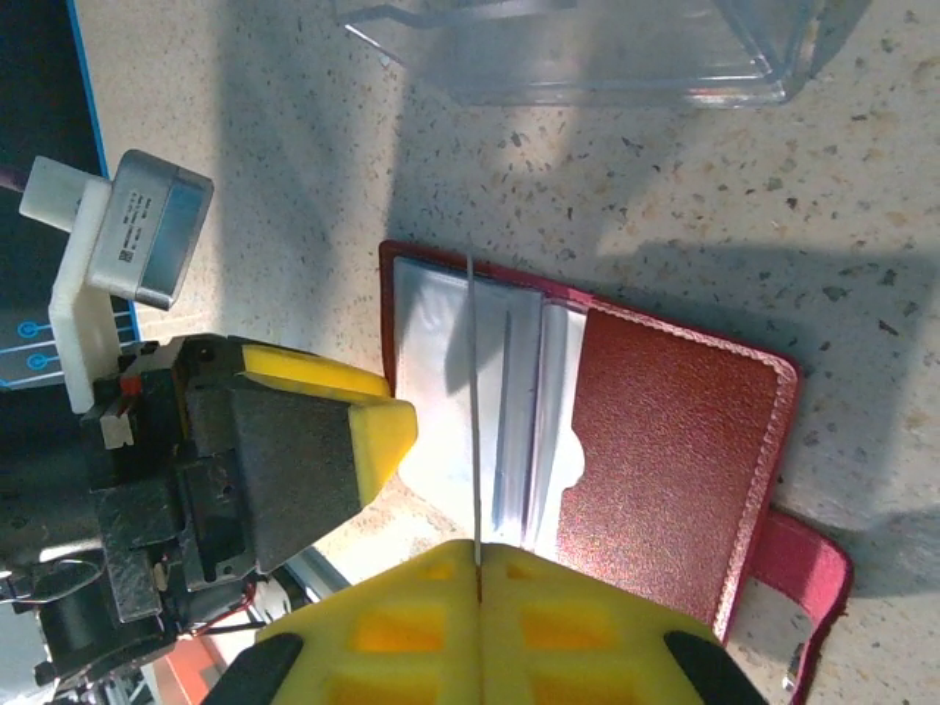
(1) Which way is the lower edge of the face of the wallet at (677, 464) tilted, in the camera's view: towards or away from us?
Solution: Away from us
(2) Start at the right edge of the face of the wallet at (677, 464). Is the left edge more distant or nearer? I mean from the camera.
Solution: More distant
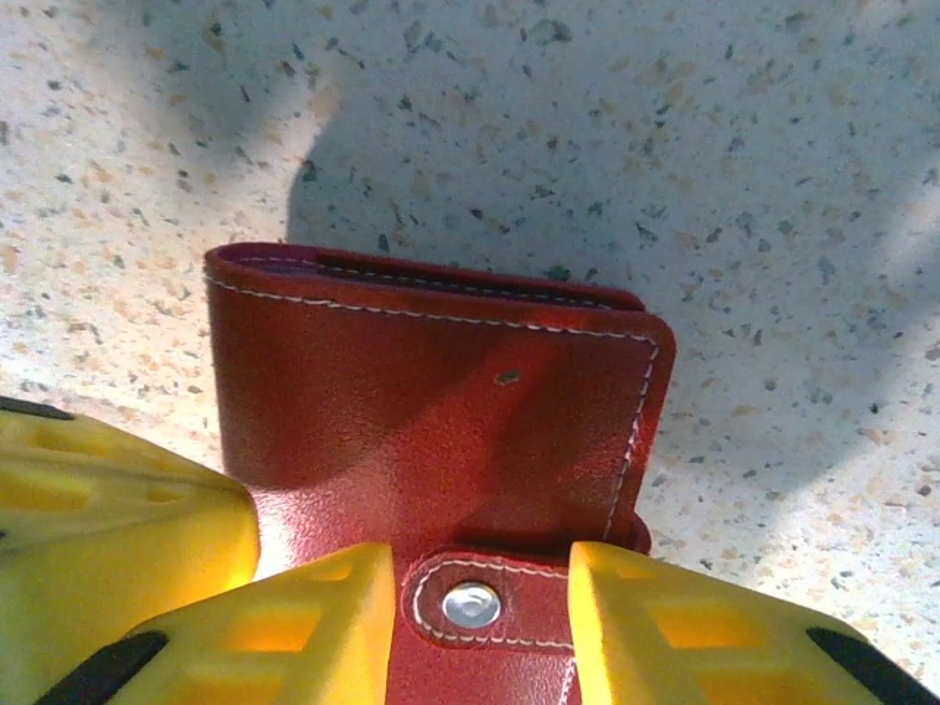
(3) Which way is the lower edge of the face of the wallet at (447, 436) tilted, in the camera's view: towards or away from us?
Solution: Away from us
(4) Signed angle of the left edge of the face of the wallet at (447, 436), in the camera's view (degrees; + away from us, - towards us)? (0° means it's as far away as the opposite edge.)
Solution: 6
